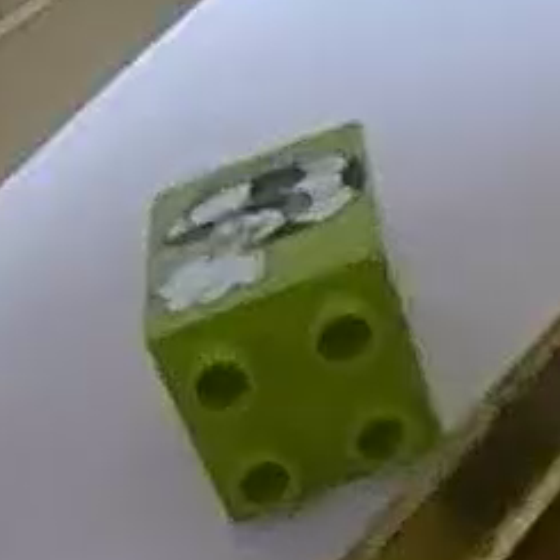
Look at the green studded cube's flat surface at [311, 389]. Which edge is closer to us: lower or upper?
the upper edge
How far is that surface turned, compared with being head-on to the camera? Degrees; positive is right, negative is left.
3
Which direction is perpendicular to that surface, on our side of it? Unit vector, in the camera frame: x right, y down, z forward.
x=0.02, y=0.44, z=-0.90
